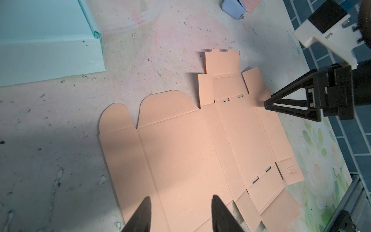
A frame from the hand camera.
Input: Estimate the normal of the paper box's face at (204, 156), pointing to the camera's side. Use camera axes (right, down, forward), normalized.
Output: x=0.46, y=-0.28, z=-0.84
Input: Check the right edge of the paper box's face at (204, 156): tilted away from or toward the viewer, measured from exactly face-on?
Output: away from the viewer
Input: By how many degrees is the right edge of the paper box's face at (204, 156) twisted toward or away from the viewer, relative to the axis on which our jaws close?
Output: 25° away from the viewer
